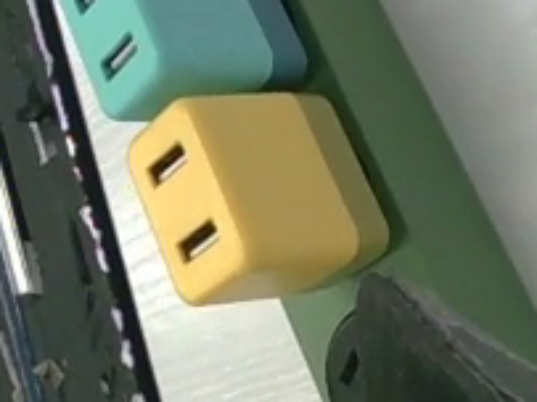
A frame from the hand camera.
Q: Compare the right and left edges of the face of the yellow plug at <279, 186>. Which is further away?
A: right
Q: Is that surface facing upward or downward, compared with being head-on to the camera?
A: up
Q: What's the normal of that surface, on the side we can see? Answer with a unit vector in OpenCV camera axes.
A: x=0.58, y=-0.45, z=-0.68
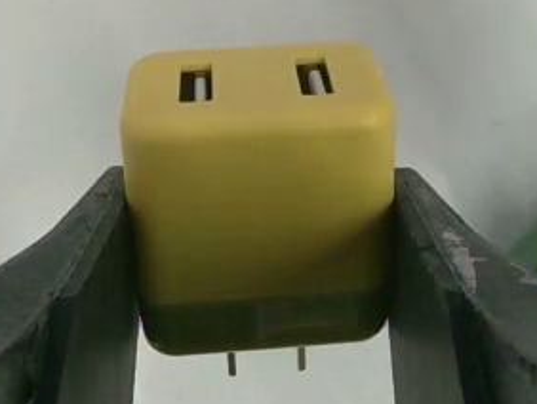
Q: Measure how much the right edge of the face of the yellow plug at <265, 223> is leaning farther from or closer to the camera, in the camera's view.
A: farther by 3°
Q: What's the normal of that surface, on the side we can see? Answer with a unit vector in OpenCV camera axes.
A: x=0.05, y=0.51, z=-0.86
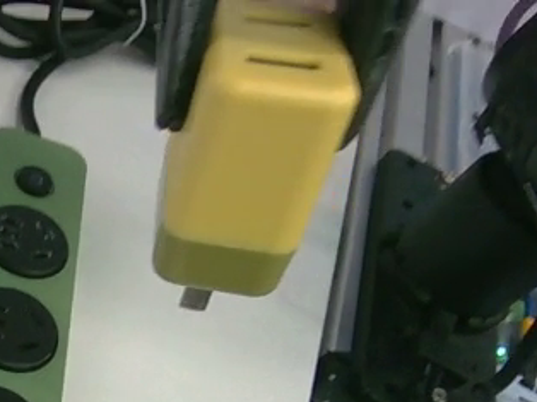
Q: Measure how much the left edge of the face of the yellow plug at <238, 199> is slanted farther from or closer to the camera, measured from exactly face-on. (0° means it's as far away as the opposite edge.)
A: closer by 5°
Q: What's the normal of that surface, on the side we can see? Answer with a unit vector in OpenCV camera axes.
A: x=0.10, y=0.53, z=-0.84
